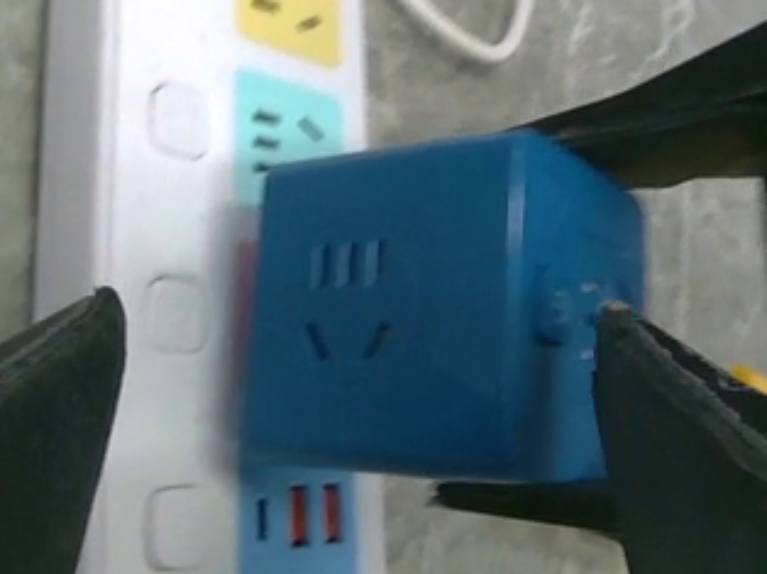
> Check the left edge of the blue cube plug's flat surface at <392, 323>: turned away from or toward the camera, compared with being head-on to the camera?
Away from the camera.
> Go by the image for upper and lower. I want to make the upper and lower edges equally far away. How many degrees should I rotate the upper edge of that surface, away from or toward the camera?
Turn it 9 deg toward the camera.
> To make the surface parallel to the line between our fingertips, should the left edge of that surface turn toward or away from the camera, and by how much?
Turn it 34 deg toward the camera.
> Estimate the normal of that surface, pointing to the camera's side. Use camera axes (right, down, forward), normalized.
[-0.57, -0.16, -0.80]
